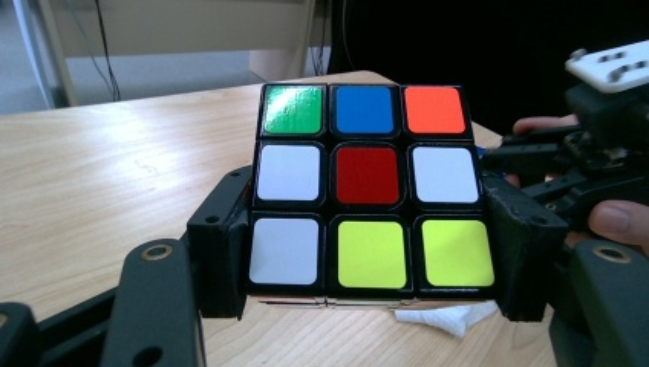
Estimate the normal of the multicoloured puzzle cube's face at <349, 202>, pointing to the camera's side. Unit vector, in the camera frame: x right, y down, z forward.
[-0.03, -0.39, -0.92]

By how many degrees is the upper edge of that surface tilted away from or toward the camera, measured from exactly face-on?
Away by 20 deg

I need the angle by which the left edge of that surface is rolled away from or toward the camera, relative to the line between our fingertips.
Away by 2 deg

